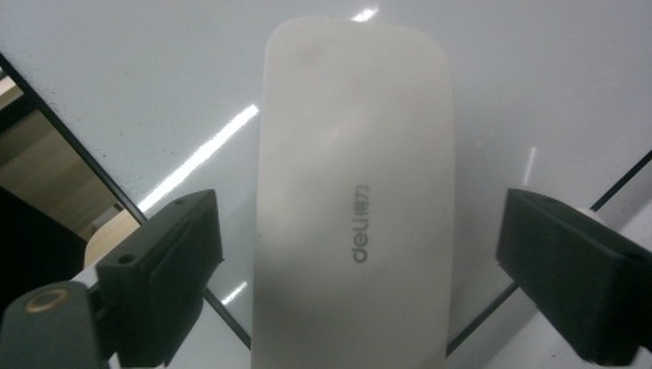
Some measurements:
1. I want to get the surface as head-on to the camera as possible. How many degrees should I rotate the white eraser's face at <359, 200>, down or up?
turn it 3 degrees down
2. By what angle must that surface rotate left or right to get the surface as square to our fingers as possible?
turn it 3 degrees left
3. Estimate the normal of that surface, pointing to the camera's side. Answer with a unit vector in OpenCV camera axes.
x=0.05, y=-0.10, z=-0.99
